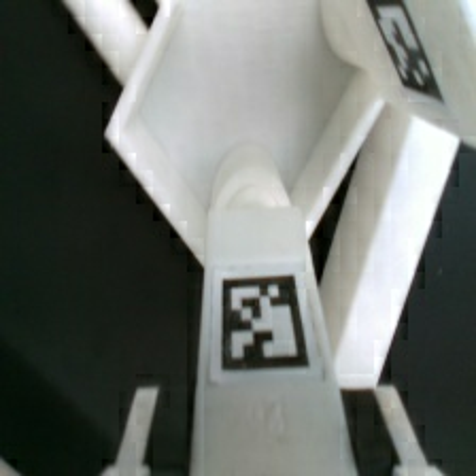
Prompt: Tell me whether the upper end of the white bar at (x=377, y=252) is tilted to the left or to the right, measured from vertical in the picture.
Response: Right.

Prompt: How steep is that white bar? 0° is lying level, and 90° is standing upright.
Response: 2 degrees.

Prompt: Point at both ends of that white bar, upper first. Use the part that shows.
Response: (x=418, y=111) and (x=339, y=383)

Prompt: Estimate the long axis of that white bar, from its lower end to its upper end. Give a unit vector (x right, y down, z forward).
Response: [0.36, -0.90, -0.26]

